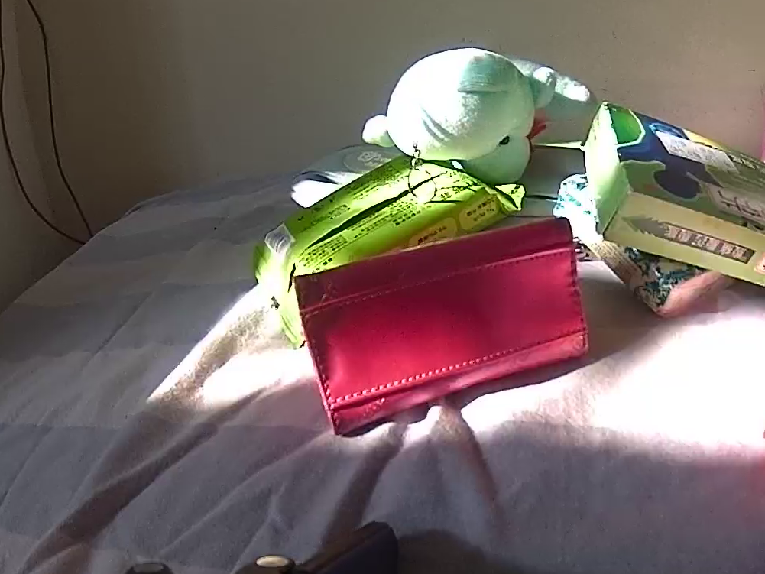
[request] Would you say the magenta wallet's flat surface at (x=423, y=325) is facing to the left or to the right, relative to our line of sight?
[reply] to the right
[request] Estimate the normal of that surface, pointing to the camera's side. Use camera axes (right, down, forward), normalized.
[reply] (0.11, 0.04, -0.99)
